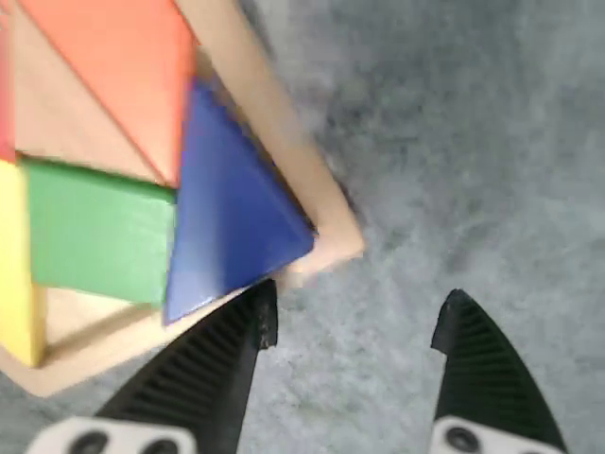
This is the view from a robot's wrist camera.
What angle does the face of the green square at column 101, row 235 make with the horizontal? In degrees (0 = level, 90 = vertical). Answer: 0 deg
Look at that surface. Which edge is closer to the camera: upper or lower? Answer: the upper edge
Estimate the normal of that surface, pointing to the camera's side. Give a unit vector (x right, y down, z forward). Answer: [-0.02, 0.48, -0.87]
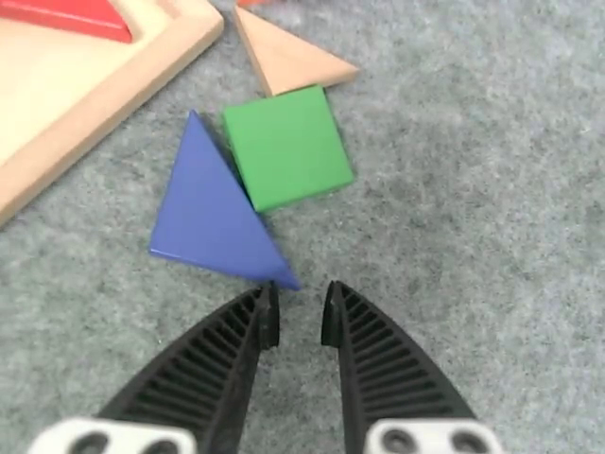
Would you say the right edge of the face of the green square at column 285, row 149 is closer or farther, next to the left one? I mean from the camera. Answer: farther
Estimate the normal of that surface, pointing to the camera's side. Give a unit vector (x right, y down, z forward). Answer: [0.20, -0.11, -0.97]
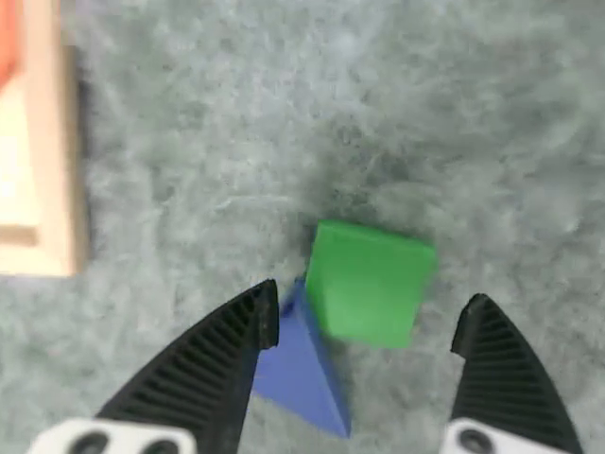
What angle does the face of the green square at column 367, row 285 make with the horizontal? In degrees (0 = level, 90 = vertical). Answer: 1 deg
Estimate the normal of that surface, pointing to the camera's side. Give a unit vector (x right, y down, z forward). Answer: [-0.04, 0.29, -0.96]
